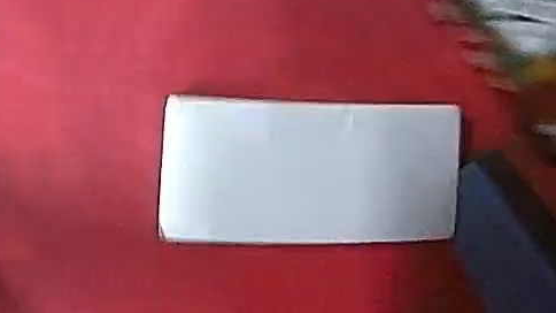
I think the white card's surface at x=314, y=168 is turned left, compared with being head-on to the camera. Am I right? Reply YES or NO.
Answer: NO
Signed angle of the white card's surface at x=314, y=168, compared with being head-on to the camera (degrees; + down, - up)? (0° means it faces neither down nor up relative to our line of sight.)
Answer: 2
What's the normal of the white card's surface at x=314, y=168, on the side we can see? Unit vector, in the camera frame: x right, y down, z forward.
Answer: [0.16, 0.02, -0.99]
